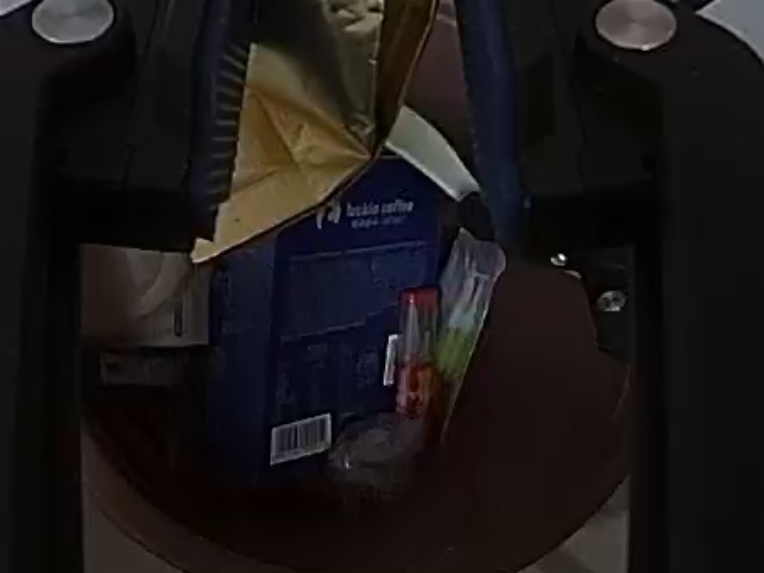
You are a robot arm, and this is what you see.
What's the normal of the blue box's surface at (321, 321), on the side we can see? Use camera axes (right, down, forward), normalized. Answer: (0.72, 0.21, -0.67)
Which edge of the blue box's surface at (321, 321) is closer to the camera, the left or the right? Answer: The left edge
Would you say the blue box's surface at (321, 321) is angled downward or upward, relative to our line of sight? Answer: Downward
